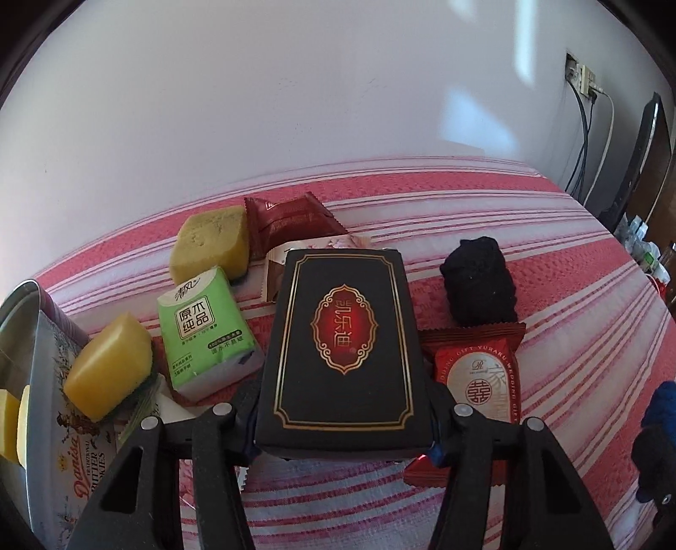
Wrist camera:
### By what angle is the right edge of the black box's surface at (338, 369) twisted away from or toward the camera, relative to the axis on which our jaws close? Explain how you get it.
Normal (right, down, forward): [-0.02, -0.67, -0.74]
Line between the fingertips: [1.00, 0.01, 0.01]
Result: 2 deg toward the camera

